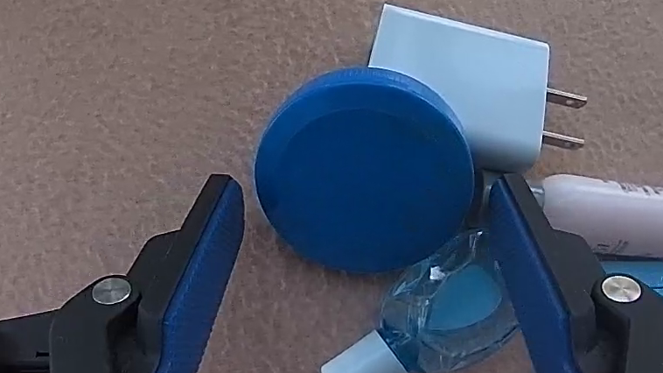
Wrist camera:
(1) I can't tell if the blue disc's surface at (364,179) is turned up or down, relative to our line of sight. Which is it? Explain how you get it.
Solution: Normal (right, down, forward): (-0.08, 0.46, -0.88)
Result: Down
